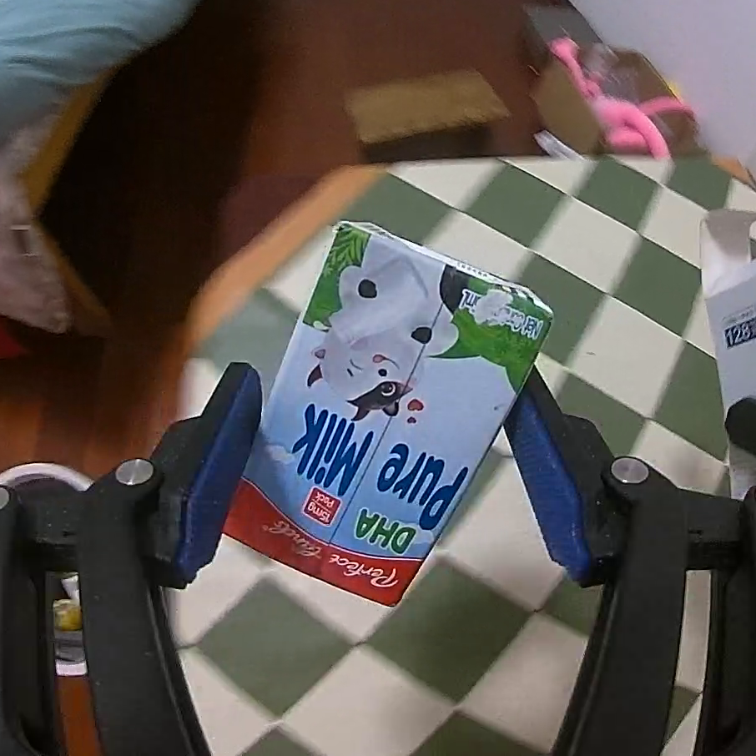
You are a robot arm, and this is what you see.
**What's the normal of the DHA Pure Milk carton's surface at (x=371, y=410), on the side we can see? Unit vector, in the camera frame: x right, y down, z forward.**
x=-0.13, y=0.13, z=-0.98

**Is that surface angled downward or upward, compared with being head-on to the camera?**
down

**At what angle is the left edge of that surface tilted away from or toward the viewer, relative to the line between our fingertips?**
8° away

